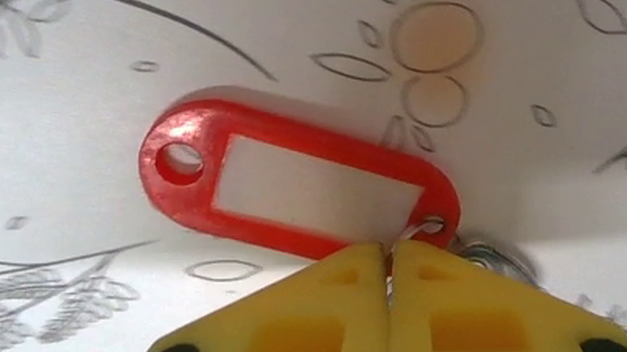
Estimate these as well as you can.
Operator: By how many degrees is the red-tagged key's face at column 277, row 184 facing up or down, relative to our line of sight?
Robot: 35° down
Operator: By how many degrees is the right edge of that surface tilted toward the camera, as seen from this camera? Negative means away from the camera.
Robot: 4
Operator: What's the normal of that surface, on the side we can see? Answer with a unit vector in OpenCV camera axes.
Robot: [-0.01, 0.56, -0.83]
